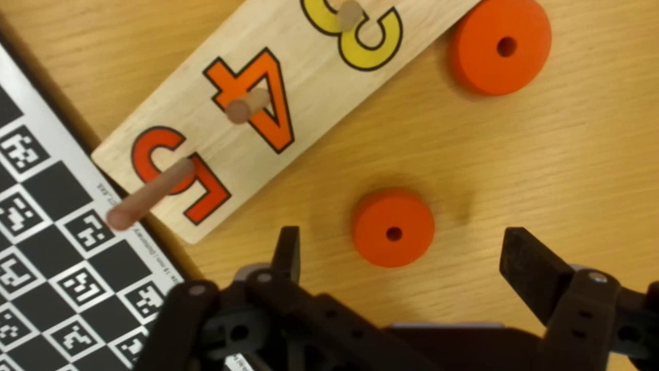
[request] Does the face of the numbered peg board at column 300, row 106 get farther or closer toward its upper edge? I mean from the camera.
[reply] closer
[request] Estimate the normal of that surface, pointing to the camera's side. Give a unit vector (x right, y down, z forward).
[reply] (0.04, 0.34, -0.94)
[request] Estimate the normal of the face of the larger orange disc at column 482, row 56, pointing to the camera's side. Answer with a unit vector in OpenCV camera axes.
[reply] (0.04, 0.35, -0.94)
